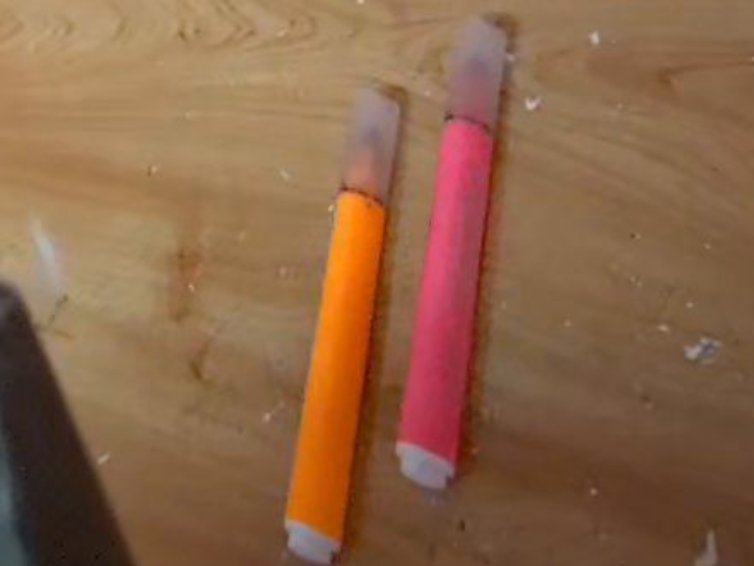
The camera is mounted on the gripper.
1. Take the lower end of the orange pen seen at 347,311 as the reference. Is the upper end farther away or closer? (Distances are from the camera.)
Farther away.
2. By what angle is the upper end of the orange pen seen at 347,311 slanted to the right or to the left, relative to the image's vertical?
8° right.
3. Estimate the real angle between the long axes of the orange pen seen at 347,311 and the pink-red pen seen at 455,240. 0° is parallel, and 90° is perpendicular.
1°.
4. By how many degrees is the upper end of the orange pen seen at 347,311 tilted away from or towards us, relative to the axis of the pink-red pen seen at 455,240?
1° towards.
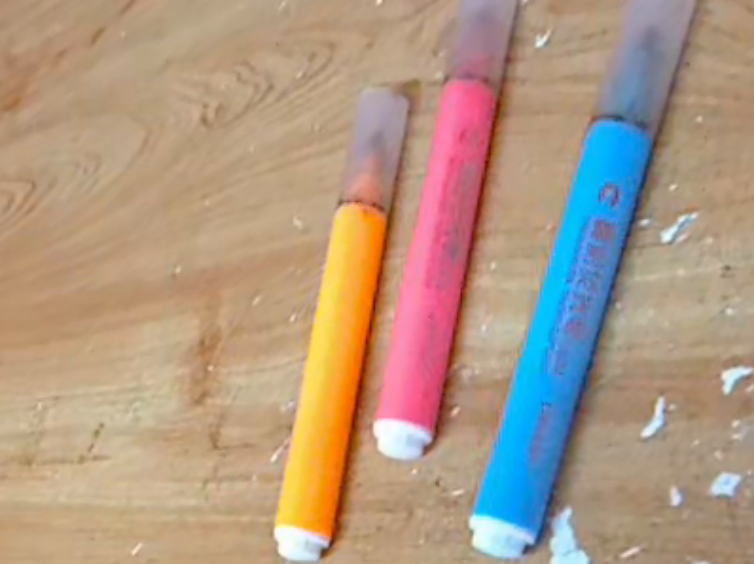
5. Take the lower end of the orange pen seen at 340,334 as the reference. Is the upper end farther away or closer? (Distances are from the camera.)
Farther away.
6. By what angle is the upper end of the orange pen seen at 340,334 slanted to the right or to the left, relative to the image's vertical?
11° right.
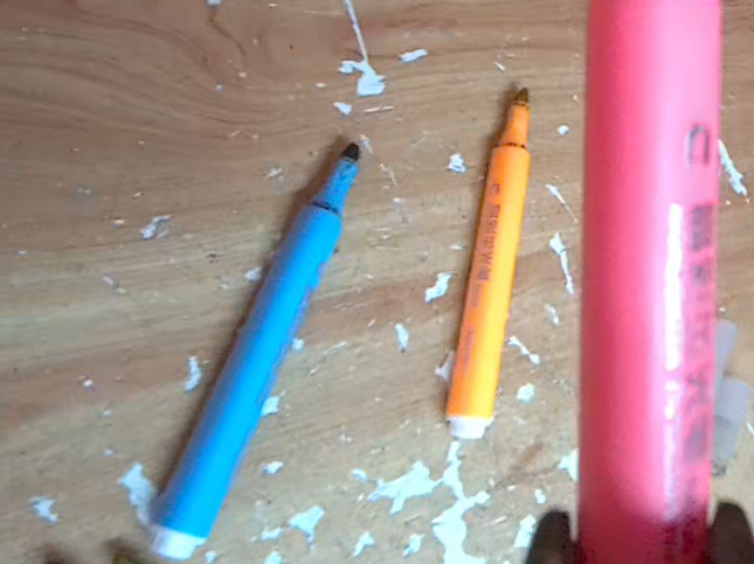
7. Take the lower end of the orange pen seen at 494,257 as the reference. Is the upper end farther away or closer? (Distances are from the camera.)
Farther away.
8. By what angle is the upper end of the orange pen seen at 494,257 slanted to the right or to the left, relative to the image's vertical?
9° right.
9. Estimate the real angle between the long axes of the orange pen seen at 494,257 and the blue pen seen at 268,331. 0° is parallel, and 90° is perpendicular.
10°.
